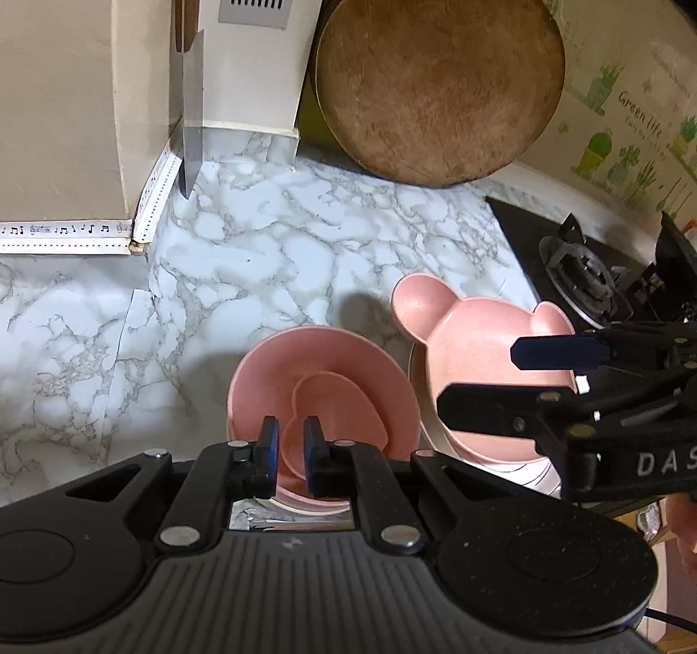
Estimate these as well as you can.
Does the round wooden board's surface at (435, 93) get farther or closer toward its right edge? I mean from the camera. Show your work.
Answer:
Normal (right, down, forward): (0.19, 0.85, -0.49)
Result: Farther.
